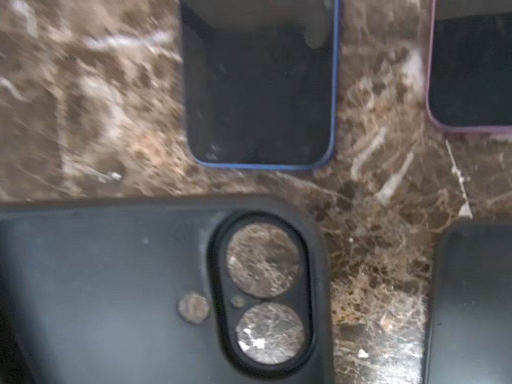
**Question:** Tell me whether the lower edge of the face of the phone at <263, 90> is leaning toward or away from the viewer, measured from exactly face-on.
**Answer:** toward

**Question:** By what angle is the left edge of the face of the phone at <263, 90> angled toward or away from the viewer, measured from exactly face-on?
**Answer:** 22° away

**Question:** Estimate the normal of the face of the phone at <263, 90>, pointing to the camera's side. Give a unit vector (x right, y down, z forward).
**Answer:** x=-0.39, y=-0.07, z=-0.92

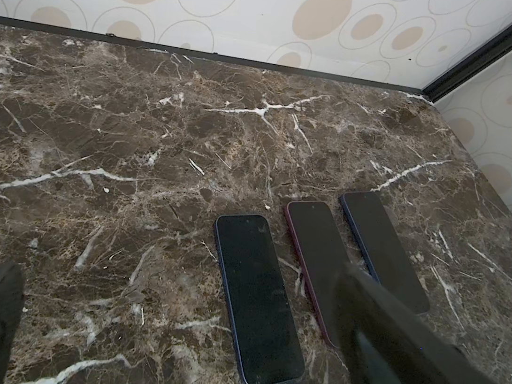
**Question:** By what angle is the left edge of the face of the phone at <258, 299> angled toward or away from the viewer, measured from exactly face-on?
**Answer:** 31° toward

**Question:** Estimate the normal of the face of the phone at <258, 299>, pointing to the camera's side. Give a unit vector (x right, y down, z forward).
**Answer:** x=0.50, y=-0.37, z=-0.78

